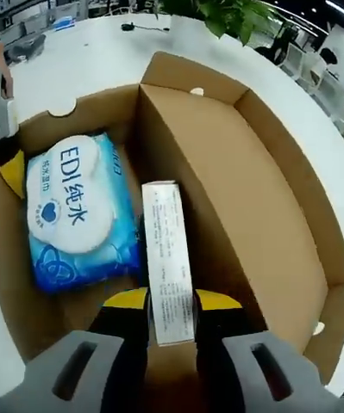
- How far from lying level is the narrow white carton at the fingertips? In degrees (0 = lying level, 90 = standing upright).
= 1 degree
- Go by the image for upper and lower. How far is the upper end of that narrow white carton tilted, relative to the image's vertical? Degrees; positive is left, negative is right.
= 6
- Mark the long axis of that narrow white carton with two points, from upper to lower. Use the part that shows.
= (160, 181) and (177, 344)
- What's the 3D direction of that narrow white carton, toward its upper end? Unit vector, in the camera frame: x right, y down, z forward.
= [-0.11, -0.93, 0.36]
